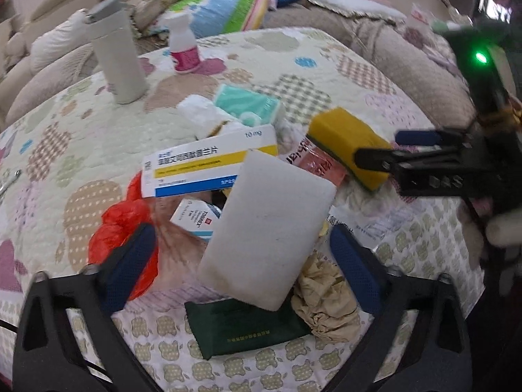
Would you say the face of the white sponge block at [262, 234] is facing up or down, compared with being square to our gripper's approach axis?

up

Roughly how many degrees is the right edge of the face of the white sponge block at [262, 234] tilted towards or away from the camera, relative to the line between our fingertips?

7° towards the camera

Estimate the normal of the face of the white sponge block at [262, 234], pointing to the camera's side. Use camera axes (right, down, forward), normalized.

(-0.03, 0.01, -1.00)

